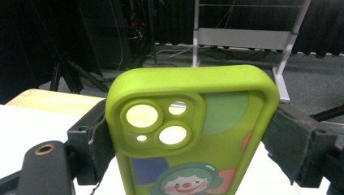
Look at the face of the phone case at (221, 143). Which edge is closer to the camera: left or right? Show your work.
Normal (right, down, forward): (0.11, 0.53, -0.84)
Result: Left.
